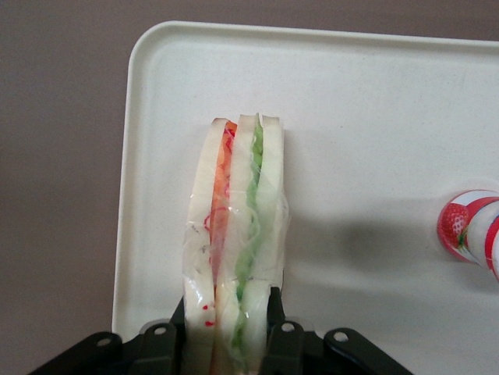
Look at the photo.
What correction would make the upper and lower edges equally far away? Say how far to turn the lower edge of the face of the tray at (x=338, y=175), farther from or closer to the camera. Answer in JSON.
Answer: {"turn": "closer", "degrees": 2}
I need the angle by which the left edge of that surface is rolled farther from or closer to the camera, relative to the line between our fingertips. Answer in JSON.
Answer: {"direction": "farther", "degrees": 8}
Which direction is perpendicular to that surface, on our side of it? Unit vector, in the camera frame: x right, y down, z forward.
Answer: x=-0.14, y=0.08, z=-0.99
